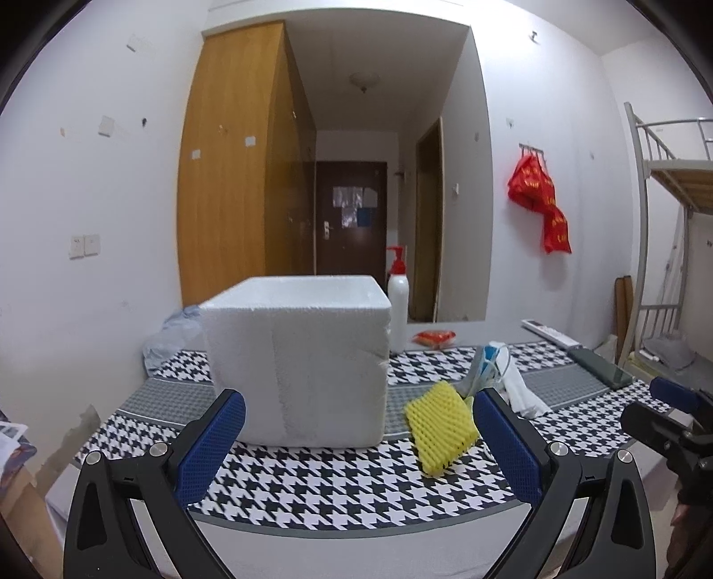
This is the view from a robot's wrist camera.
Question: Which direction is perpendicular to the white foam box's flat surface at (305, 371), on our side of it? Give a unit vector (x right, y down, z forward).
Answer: (0.06, 0.20, -0.98)

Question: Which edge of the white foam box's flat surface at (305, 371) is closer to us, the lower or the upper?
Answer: Upper

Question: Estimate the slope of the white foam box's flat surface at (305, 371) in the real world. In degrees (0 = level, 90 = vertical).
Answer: 89°

